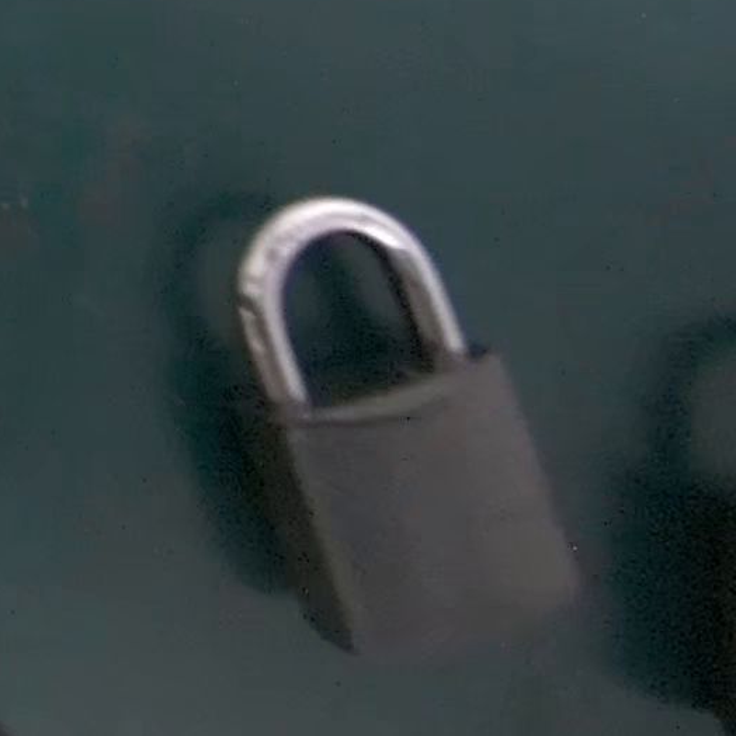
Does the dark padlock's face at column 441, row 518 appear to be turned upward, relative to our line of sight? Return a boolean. false
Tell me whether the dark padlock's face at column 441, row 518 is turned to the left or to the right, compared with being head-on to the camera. right
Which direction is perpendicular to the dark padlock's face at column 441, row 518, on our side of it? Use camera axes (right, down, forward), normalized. [0.65, 0.16, -0.74]
